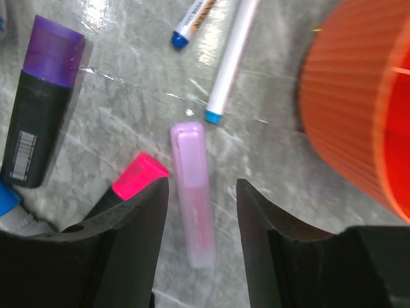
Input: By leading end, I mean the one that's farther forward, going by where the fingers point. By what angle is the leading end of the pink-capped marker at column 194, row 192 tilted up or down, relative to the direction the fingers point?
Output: Up by 61°
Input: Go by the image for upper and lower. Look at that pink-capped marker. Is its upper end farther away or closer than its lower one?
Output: Closer
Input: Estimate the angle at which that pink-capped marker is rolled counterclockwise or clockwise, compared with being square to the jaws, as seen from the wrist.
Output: Counterclockwise by 5°
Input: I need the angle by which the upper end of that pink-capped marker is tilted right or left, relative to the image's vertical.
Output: Left by 7°
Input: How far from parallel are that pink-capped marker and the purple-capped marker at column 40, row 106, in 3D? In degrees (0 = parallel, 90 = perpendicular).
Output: 29°
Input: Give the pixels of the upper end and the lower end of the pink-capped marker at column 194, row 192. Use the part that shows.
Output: column 185, row 122 and column 203, row 267
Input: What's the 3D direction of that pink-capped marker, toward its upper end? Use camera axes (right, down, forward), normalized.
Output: (-0.09, -0.93, -0.37)
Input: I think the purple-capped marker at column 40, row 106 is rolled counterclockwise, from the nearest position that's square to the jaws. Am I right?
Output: No
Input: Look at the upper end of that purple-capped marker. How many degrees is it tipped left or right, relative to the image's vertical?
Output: Right by 14°
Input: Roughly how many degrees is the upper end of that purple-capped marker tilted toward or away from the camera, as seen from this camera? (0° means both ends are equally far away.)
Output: Toward by 17°
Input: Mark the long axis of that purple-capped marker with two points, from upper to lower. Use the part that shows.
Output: column 61, row 25 and column 20, row 186
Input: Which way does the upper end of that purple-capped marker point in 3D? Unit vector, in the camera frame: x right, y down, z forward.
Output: (0.39, -0.89, -0.24)
